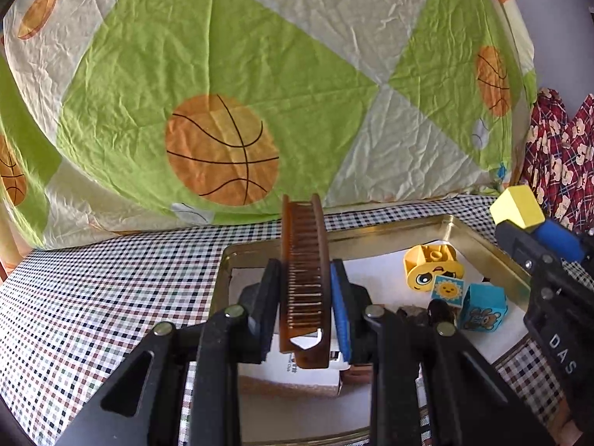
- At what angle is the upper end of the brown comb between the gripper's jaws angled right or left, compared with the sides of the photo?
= left by 1 deg
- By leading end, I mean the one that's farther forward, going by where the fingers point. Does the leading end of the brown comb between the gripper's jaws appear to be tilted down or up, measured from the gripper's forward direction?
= up
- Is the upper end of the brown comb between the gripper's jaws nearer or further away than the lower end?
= further away
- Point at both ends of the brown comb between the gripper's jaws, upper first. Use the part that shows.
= (303, 194) and (306, 368)
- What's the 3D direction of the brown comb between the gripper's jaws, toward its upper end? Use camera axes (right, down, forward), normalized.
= x=0.00, y=-0.84, z=0.54
